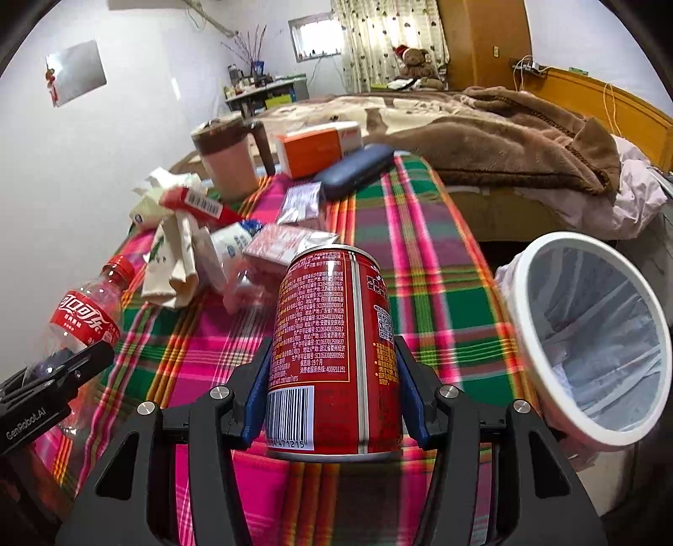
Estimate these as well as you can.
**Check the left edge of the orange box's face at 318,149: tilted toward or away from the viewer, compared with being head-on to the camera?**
toward

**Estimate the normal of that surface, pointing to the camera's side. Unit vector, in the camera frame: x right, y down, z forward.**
[0.36, 0.51, -0.78]

